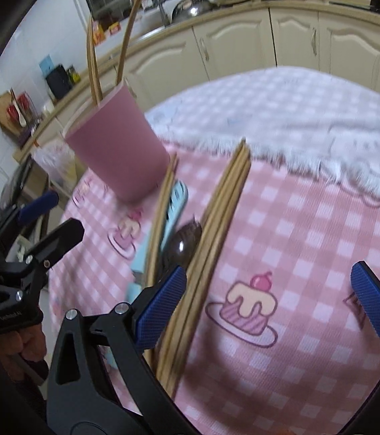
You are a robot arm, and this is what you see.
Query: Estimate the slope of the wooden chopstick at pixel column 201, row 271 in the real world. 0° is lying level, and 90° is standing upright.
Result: 0°
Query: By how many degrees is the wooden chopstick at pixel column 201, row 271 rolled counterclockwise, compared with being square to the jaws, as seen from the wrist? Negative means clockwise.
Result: -19
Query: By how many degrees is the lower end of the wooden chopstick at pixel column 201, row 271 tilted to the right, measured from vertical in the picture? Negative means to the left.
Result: -19
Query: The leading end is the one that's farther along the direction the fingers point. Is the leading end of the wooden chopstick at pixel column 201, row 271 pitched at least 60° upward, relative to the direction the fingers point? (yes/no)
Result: no
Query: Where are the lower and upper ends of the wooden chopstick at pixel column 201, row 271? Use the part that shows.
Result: column 166, row 395 and column 249, row 148
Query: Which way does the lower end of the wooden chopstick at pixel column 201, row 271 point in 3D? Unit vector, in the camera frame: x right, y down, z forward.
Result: (-0.39, 0.88, -0.27)
